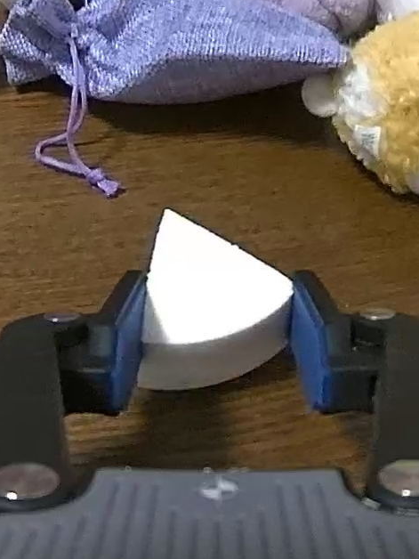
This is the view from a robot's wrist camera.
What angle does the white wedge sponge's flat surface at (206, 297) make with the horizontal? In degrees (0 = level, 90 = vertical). 10 deg
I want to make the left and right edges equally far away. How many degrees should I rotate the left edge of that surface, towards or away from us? 0 deg
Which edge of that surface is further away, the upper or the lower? The upper edge
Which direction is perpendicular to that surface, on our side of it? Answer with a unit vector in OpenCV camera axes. x=0.00, y=-0.76, z=-0.65
